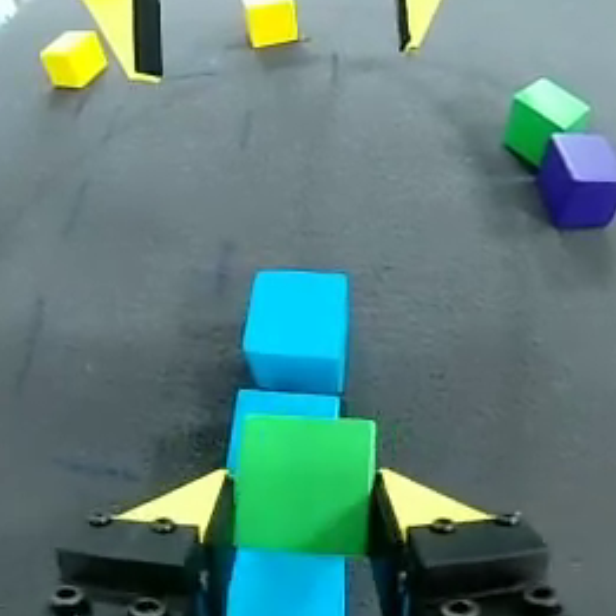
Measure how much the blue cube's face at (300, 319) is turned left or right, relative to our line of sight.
Left by 4°
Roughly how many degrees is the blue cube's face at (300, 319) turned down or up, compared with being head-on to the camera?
Up by 27°
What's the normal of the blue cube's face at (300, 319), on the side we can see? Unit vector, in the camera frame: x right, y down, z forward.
[-0.04, -0.48, -0.88]
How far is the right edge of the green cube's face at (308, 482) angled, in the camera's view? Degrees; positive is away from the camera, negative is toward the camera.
0
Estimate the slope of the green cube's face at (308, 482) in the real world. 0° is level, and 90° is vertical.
6°
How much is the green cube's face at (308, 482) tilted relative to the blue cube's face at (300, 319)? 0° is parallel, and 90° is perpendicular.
3°
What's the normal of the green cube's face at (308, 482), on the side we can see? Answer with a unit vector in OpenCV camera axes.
[-0.01, -0.43, -0.90]
